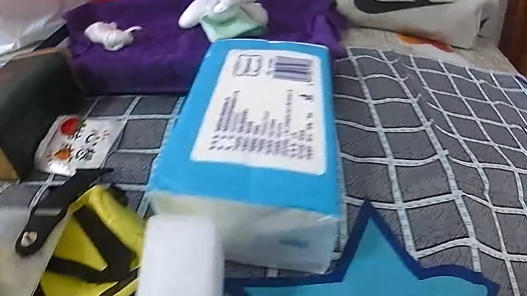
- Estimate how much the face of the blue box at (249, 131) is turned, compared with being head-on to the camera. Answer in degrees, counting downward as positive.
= -49
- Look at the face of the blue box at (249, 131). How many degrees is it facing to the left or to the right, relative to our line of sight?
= 2 degrees left
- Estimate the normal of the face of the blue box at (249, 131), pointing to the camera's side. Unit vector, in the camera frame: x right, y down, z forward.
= [0.01, -0.73, -0.69]
